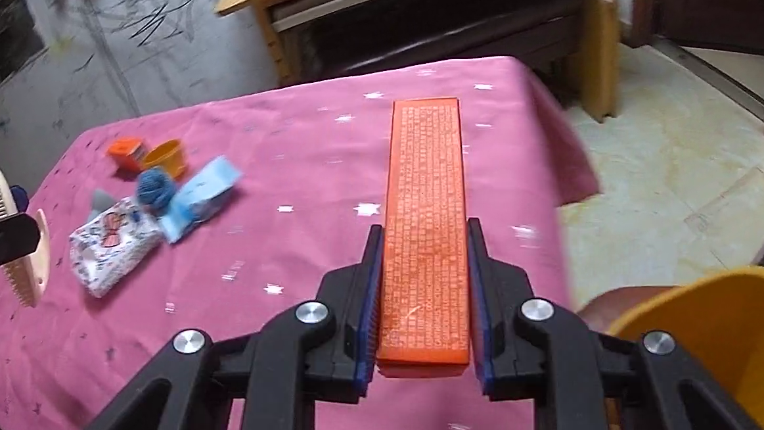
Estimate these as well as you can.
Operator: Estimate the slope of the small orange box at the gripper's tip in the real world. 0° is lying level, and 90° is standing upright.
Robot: 11 deg
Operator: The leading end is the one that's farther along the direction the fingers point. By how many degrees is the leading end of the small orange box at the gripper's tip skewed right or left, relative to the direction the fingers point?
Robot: 0 deg
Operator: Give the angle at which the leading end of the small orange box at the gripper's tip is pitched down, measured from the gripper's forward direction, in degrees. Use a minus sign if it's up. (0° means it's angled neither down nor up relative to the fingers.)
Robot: -35
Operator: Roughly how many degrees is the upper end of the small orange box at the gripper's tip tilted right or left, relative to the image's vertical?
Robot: 0 deg
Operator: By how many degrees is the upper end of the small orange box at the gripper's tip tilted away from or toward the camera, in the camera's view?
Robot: 29 deg away
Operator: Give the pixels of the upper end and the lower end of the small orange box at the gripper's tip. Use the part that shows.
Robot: (425, 97) and (425, 377)
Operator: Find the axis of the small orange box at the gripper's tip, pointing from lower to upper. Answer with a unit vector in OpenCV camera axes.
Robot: (0.06, -0.88, 0.48)
